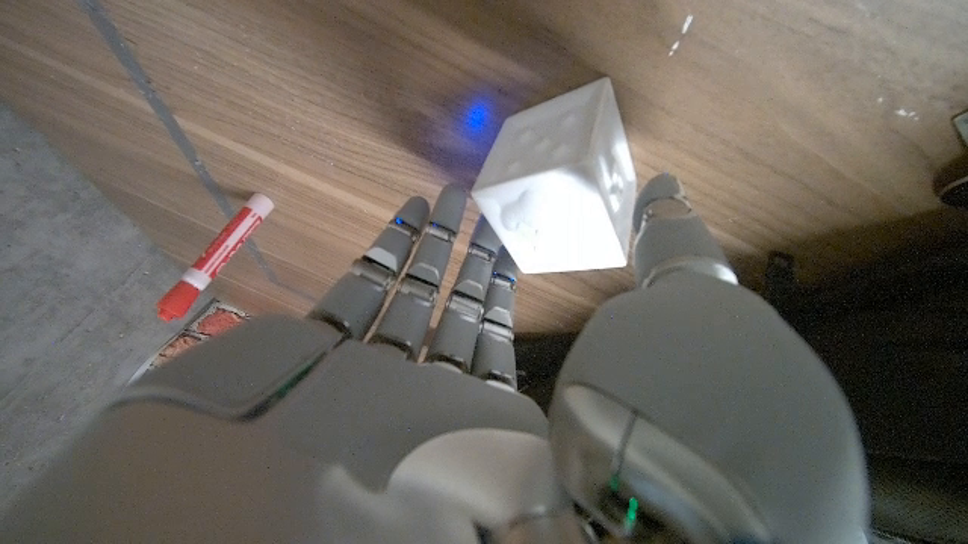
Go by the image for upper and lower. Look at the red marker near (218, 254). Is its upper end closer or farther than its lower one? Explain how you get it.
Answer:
Ends: upper (267, 197); lower (161, 319)
Axis, lower to upper (right, down, forward): [0.30, -0.79, 0.54]
Result: Farther
